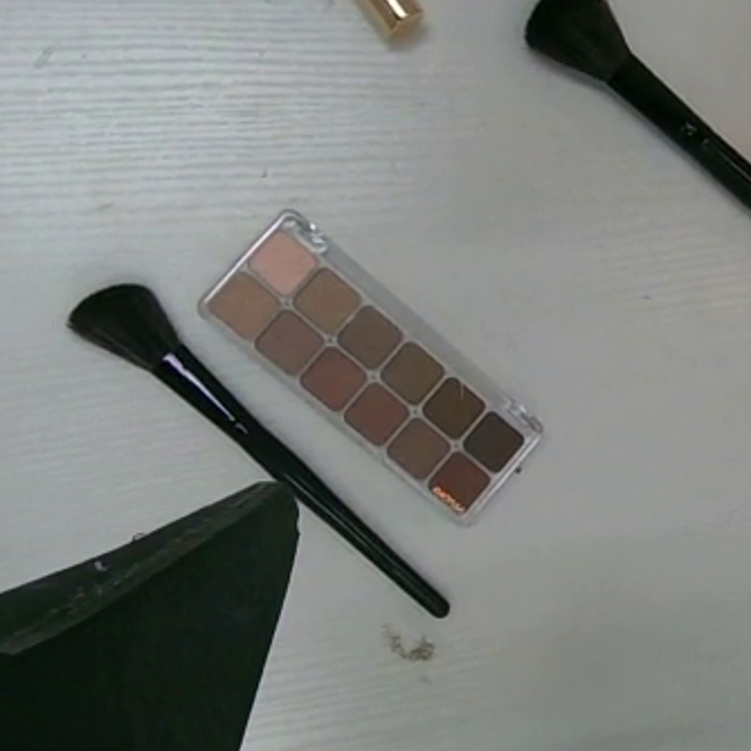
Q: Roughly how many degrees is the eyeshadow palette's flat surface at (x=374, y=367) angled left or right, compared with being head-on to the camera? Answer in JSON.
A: {"direction": "right", "degrees": 1}
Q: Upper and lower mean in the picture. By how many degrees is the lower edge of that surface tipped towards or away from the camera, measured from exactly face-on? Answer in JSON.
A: {"direction": "none", "degrees": 0}
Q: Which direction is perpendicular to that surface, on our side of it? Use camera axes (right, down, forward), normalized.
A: [0.01, 0.01, -1.00]
